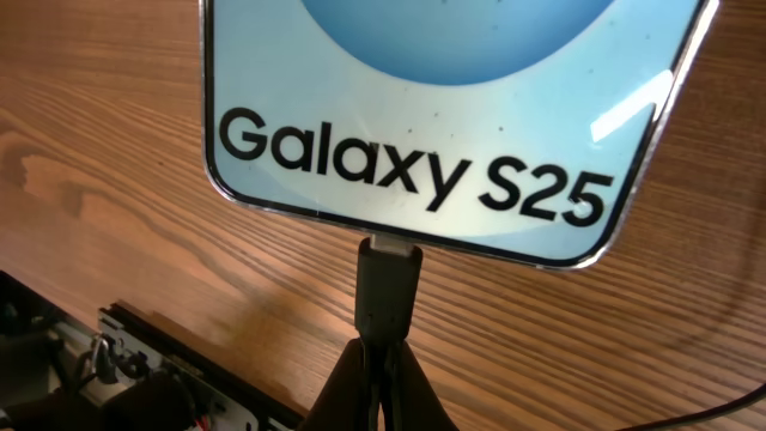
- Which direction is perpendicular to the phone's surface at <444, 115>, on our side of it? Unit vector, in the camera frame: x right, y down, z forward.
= x=-0.16, y=0.32, z=-0.93
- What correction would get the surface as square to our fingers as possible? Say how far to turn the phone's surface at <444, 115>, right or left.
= Turn it 9 degrees right.
